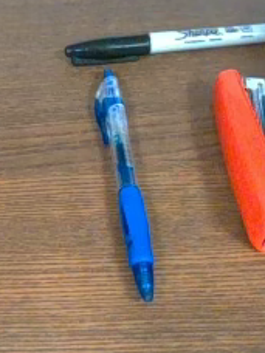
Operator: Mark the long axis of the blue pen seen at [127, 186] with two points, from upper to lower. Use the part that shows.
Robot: [102, 71] and [150, 300]
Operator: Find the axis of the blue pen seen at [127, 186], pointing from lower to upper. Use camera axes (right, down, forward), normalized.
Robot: (-0.17, -0.76, 0.63)
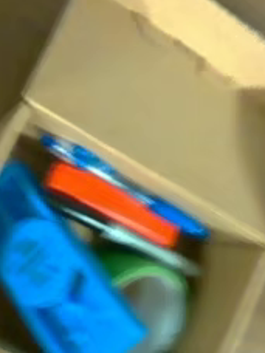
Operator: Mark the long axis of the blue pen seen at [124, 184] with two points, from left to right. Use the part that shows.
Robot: [42, 133] and [207, 235]
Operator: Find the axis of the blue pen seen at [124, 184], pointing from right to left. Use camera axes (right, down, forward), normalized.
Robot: (-0.77, -0.49, -0.41)
